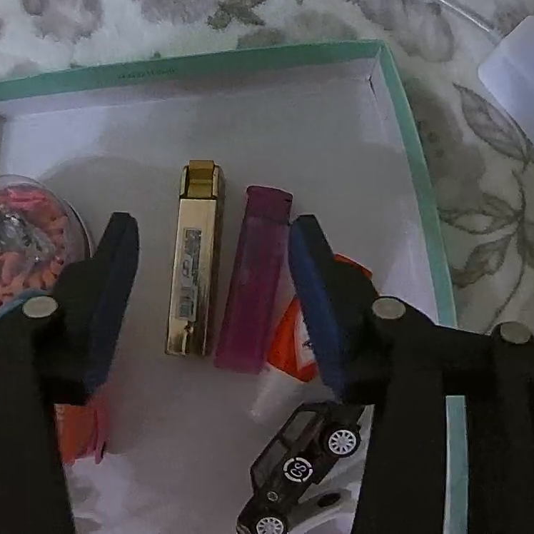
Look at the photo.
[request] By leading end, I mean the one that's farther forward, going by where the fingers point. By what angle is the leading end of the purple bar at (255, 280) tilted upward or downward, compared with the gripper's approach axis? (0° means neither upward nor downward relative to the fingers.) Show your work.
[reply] Ends: upper (272, 188); lower (236, 371)
Axis, lower to upper (right, down, forward): (0.17, -0.97, 0.15)
Fingers: (-0.12, -0.58, 0.81)
Result: Up by 47 degrees.
